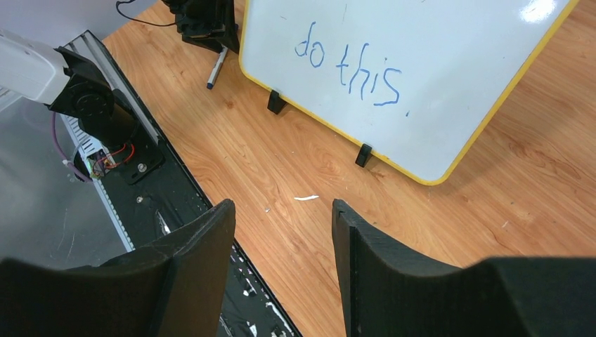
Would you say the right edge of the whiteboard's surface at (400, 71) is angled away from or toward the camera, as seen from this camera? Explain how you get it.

Normal (right, down, forward): (-0.61, 0.38, -0.70)
Result: toward

